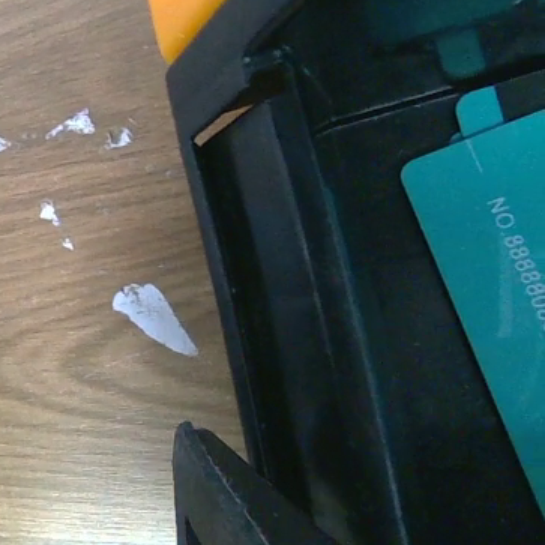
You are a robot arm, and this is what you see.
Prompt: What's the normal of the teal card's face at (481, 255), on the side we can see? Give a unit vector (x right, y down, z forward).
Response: x=-0.19, y=-0.03, z=-0.98

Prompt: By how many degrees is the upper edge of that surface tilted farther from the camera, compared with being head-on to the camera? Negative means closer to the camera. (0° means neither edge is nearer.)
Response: 3

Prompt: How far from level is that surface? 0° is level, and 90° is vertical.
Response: 6 deg

